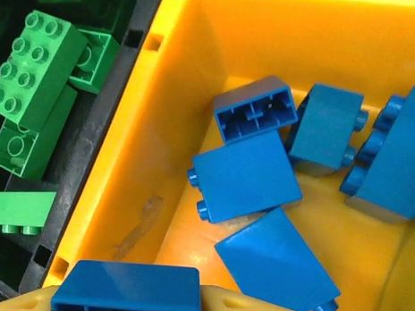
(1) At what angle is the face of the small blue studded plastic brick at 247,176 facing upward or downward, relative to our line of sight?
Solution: Upward by 7°.
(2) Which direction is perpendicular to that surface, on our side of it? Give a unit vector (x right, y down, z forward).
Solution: (-0.20, -0.17, -0.96)
